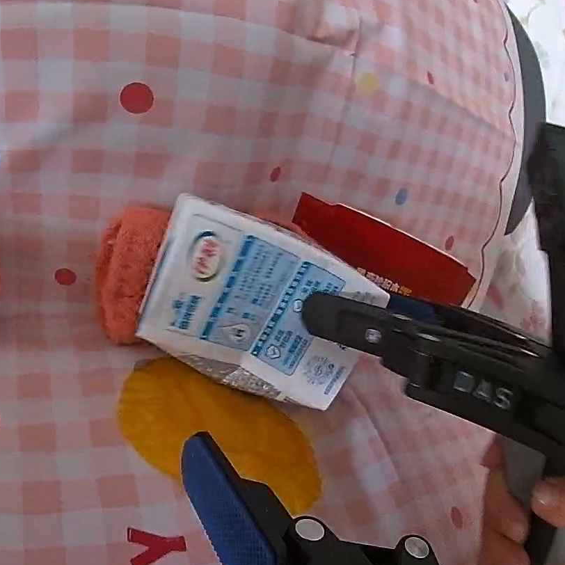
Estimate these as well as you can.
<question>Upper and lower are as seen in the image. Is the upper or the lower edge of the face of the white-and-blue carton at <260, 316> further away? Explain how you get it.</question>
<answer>Normal (right, down, forward): [0.21, 0.35, -0.91]
Result: Lower</answer>
